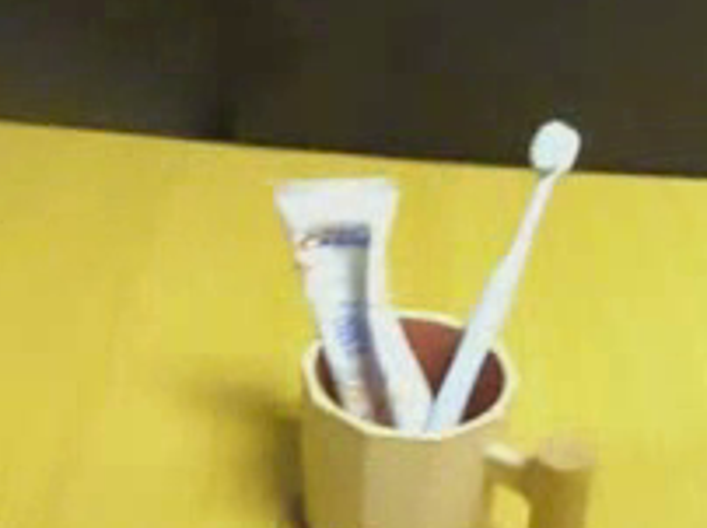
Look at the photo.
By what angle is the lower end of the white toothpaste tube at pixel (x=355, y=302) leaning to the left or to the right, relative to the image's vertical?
15 deg to the right
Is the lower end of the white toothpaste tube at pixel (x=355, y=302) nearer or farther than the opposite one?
farther
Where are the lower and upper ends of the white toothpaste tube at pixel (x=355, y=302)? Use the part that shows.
(x=391, y=428) and (x=322, y=176)
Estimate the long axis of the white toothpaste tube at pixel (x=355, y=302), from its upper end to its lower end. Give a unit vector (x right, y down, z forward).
(0.22, 0.97, 0.13)
